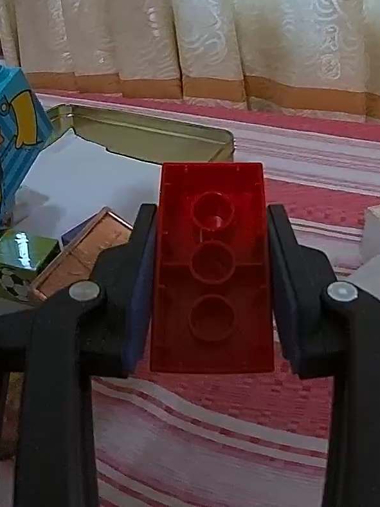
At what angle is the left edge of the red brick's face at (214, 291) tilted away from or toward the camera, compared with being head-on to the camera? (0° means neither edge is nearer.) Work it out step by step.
Normal (right, down, forward): (-0.07, -0.23, -0.97)
Result: 1° away
